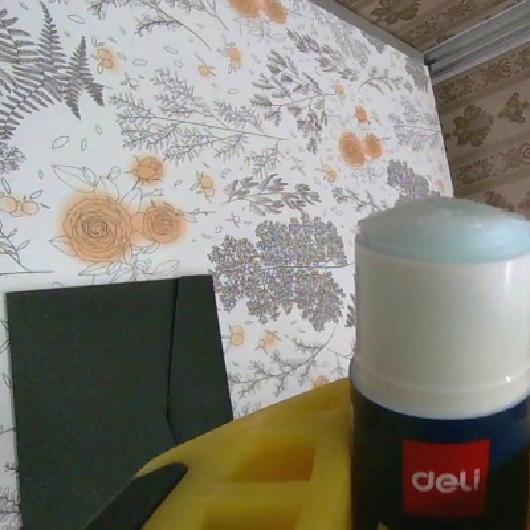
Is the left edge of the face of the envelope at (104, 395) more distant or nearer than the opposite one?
Nearer.
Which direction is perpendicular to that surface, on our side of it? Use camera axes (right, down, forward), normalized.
x=0.62, y=-0.21, z=-0.76
